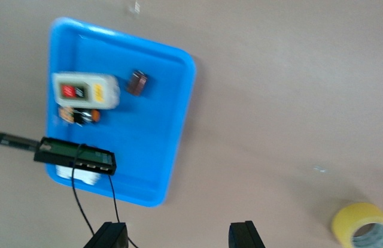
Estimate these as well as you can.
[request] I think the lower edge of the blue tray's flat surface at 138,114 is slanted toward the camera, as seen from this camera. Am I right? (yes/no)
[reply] no
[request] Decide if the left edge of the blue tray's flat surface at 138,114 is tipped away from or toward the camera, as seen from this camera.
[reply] away from the camera
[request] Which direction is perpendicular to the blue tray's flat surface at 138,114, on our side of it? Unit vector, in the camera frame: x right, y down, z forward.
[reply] x=-0.09, y=0.26, z=-0.96
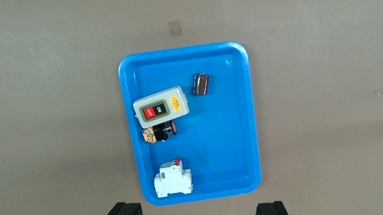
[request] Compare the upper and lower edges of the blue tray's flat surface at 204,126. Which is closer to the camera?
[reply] the upper edge
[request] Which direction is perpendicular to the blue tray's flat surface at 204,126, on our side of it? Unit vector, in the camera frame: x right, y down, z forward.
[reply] x=-0.04, y=0.15, z=-0.99
